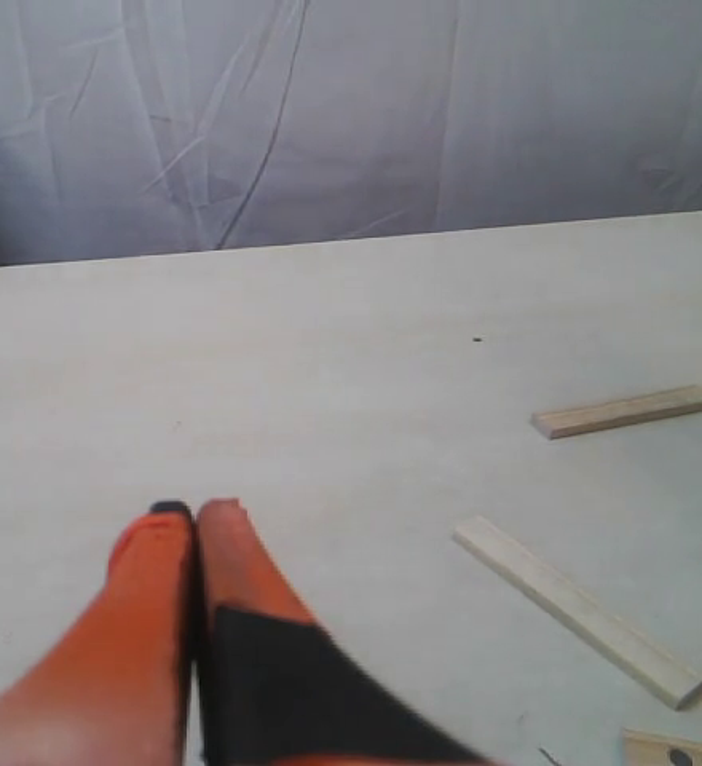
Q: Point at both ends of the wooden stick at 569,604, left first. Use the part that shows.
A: 461,521 and 692,700
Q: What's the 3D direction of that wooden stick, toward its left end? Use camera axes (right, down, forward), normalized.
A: x=-0.63, y=-0.44, z=0.64
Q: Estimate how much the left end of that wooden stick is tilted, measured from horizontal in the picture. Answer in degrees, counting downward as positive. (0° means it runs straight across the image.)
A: -38
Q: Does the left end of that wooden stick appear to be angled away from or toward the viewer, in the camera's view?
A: Away
